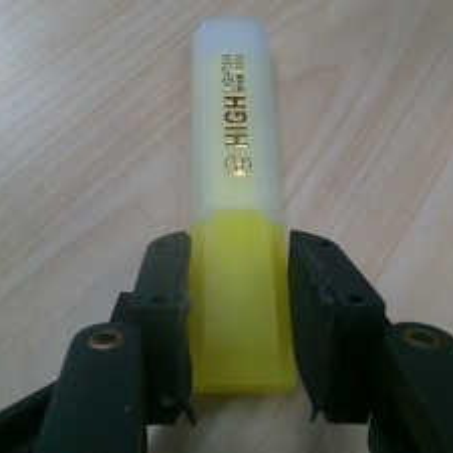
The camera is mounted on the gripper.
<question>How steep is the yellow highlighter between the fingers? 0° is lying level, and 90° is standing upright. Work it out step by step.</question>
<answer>Ends: upper (230, 17); lower (246, 391)
Axis, lower to upper (right, down, forward): (-0.03, -0.90, 0.44)
Up: (0.07, -0.50, -0.86)
Result: 4 degrees</answer>
